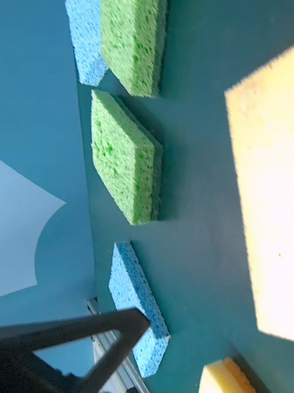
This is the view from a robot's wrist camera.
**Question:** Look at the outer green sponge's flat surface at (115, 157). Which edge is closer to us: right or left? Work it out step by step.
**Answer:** Normal (right, down, forward): (-0.95, 0.06, -0.31)
Result: right

